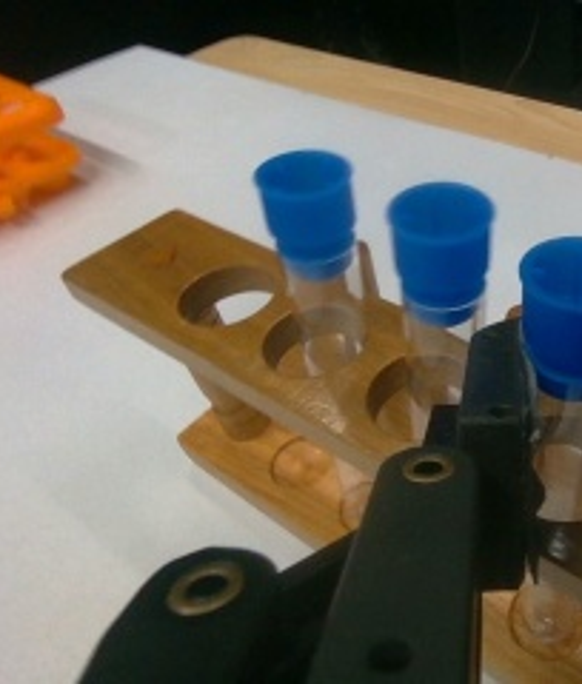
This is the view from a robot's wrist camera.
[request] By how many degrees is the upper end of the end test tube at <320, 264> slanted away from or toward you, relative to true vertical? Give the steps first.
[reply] Ends: upper <298, 151>; lower <340, 371>
Axis, lower to upper (right, down, forward): (-0.17, -0.67, -0.72)
Up: (-0.28, -0.70, -0.65)
Result: toward by 5 degrees
